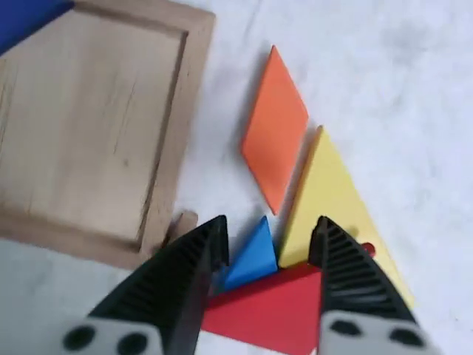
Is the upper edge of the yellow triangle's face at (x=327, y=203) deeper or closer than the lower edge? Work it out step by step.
Normal (right, down, forward): x=0.02, y=0.07, z=-1.00
Result: closer
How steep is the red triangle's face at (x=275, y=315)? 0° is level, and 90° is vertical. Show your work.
Normal (right, down, forward): x=0.04, y=0.35, z=-0.93
Up: x=0.02, y=0.14, z=-0.99
Result: 13°
